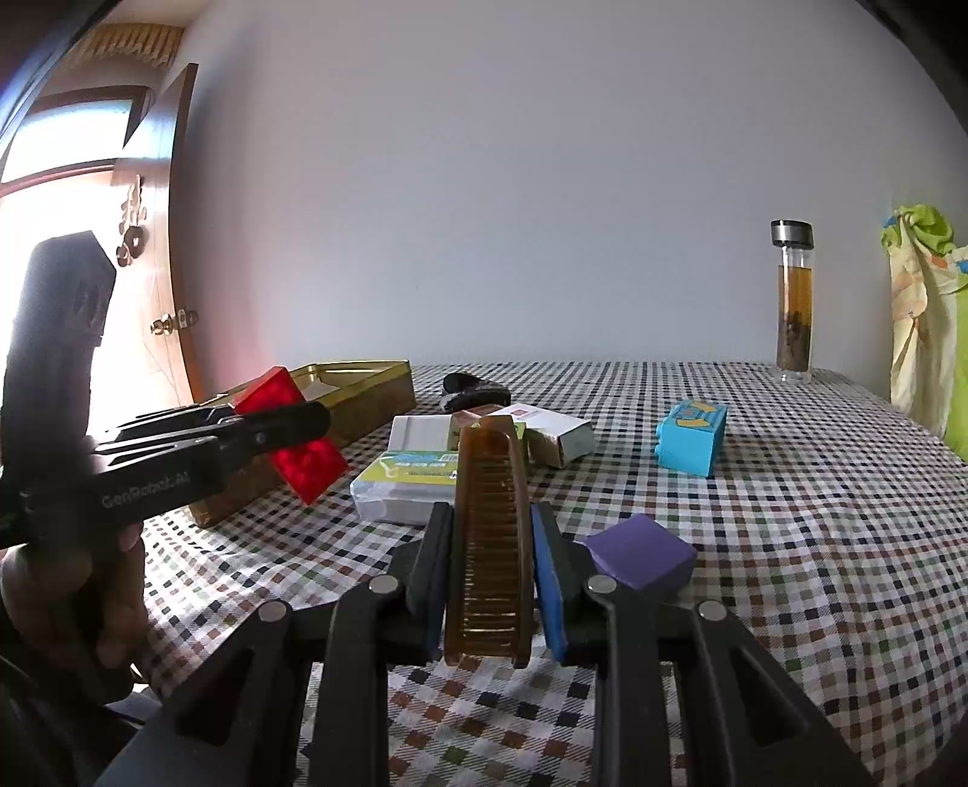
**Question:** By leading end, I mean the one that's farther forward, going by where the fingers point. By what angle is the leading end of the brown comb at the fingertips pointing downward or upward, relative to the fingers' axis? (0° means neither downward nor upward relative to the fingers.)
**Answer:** up by 26 degrees

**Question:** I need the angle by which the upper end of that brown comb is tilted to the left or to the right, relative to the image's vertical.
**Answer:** 0 degrees

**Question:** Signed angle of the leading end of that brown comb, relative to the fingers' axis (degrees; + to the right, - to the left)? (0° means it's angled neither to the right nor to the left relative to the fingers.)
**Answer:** 0

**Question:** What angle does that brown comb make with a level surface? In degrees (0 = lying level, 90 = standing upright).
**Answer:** 21 degrees

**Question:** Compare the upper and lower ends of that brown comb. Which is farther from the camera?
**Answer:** upper

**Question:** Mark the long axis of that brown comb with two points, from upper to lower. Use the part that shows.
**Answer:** column 490, row 416 and column 491, row 668

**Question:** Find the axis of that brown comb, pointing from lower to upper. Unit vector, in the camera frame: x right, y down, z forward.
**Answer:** (0.01, -0.61, 0.79)

